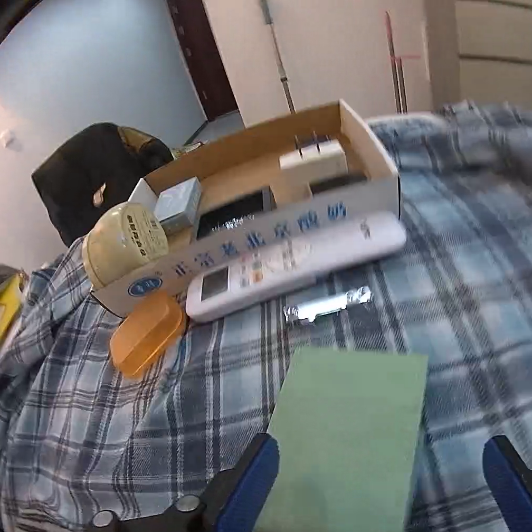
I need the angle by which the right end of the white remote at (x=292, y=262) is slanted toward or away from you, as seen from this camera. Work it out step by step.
Ends: right (x=404, y=226); left (x=185, y=308)
Axis, left to right (right, down, forward): x=0.92, y=-0.35, z=-0.17
Result: toward by 6 deg
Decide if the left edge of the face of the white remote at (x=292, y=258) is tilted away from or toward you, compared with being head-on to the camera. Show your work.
Normal (right, down, forward): x=-0.36, y=-0.67, z=-0.65
Result: away
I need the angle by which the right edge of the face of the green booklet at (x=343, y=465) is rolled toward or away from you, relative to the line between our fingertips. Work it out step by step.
Normal (right, down, forward): x=-0.37, y=-0.74, z=-0.56
Line between the fingertips: x=0.94, y=-0.04, z=-0.33
Result: toward by 8 deg
